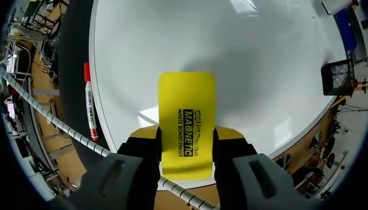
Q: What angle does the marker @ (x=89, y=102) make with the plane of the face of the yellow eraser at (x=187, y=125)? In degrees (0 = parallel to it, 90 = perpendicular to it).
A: 3 deg.
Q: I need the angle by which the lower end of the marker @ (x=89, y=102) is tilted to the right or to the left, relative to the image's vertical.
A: Right by 6 deg.
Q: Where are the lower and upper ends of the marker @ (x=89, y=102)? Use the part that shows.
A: (x=96, y=140) and (x=88, y=63)
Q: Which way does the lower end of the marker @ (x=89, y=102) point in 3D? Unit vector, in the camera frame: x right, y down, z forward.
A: (0.10, 0.98, 0.14)
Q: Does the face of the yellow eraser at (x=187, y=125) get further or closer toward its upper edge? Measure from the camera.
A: Closer.
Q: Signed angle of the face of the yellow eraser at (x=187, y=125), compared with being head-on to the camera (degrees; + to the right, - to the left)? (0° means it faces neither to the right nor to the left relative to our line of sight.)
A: 2
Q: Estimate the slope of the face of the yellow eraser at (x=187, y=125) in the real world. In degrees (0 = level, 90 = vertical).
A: 6 deg.
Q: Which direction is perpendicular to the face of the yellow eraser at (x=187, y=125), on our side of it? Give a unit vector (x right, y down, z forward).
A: (0.01, 0.09, -1.00)
